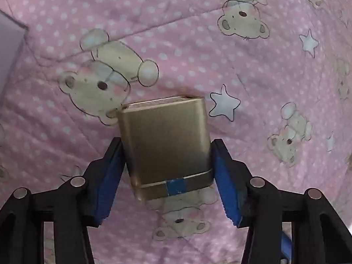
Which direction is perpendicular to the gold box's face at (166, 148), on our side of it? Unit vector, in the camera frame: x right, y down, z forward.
(0.13, 0.10, -0.99)
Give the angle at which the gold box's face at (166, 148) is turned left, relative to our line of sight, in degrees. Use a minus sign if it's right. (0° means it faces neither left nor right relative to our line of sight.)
-5
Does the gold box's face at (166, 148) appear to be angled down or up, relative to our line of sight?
Down
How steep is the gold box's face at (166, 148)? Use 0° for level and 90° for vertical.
9°
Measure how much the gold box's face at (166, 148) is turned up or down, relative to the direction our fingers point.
21° up
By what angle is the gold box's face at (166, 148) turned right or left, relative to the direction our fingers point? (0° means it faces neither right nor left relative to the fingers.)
4° right
